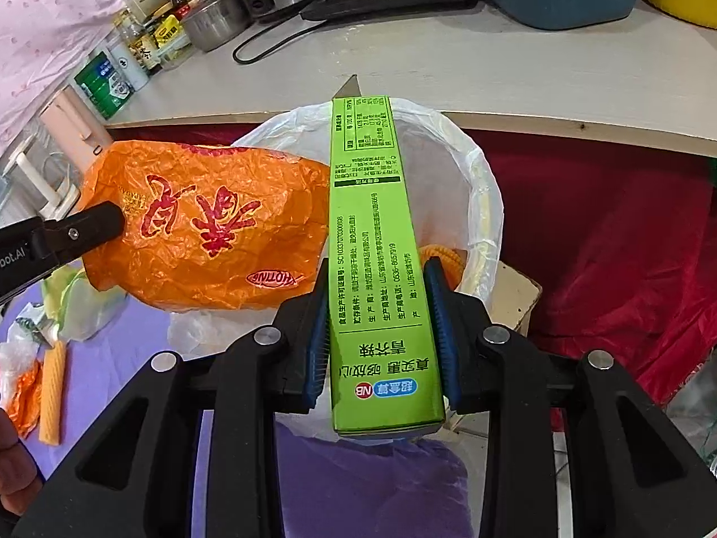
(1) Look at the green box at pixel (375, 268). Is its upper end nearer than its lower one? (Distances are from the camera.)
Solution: no
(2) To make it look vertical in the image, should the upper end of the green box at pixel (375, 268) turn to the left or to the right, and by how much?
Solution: turn it right by 6 deg
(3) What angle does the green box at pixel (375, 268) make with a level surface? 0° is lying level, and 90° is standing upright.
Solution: 1 deg
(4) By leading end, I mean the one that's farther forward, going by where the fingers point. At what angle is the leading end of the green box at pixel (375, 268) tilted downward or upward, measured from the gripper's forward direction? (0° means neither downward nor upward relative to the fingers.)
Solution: up by 30 deg
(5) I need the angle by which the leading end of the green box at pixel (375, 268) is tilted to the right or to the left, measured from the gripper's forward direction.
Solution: left by 7 deg
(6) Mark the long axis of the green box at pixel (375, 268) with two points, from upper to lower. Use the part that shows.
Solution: (358, 96) and (395, 436)
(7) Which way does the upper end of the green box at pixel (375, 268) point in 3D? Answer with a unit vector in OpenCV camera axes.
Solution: [-0.06, -0.86, 0.51]
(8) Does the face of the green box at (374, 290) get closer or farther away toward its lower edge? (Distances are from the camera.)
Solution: closer
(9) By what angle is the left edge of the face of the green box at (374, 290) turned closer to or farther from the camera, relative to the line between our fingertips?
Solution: farther by 3 deg
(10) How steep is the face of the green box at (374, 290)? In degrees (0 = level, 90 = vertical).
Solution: 16 deg
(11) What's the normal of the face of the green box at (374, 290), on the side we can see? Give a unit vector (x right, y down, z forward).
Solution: [-0.09, -0.51, -0.86]
